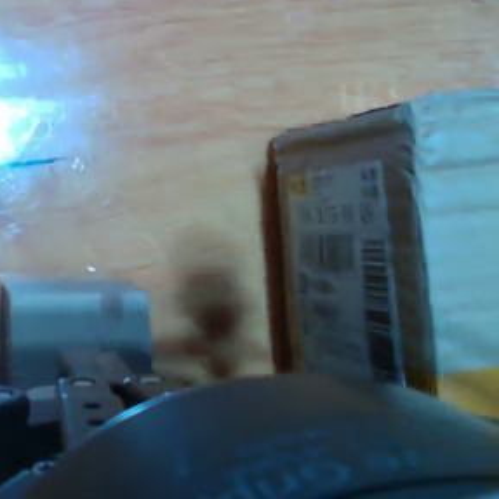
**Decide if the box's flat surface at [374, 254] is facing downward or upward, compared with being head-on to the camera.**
Downward

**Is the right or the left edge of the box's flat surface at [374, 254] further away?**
The left edge

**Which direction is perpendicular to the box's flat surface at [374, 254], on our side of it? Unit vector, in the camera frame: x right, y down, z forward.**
x=-0.94, y=0.08, z=-0.32

